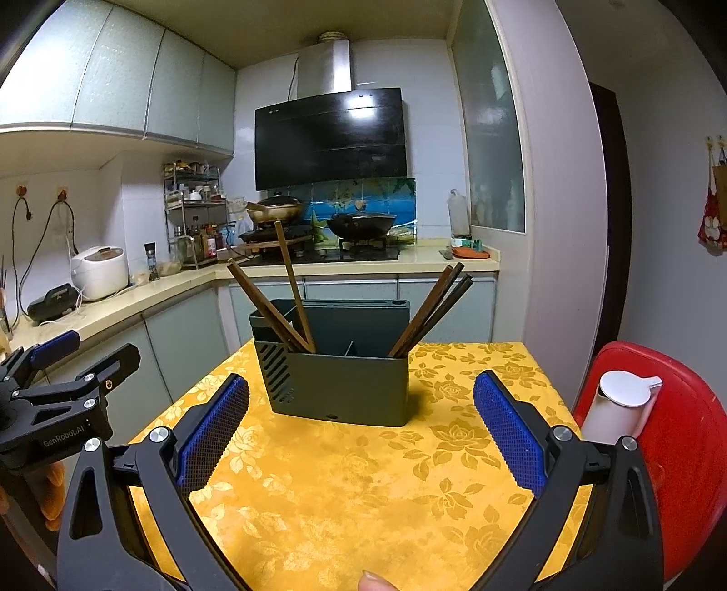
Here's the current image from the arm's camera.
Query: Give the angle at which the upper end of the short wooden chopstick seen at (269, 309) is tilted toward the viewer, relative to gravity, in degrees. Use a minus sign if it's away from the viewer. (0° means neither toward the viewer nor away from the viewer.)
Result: 8
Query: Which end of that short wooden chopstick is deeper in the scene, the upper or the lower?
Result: lower
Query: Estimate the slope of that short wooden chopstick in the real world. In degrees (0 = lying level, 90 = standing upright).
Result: 57 degrees
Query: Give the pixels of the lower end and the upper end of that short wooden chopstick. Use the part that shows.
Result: (311, 353) and (228, 264)
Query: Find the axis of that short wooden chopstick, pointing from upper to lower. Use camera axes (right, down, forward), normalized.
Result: [0.50, 0.70, 0.50]
